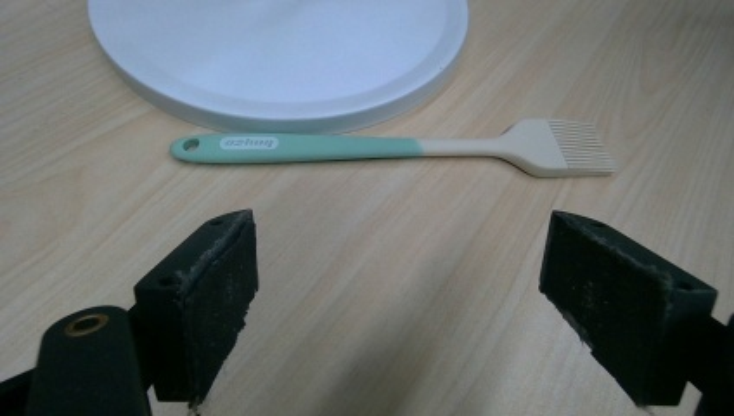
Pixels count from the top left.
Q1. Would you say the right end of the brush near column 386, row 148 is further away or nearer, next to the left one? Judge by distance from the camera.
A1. Further away.

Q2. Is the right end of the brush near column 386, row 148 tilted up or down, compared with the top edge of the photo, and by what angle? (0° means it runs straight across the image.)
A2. 0 degrees.

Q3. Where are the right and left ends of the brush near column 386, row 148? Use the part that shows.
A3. column 616, row 147 and column 170, row 150

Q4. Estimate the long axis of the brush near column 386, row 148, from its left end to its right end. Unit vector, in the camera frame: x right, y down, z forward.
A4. x=0.99, y=-0.03, z=0.13

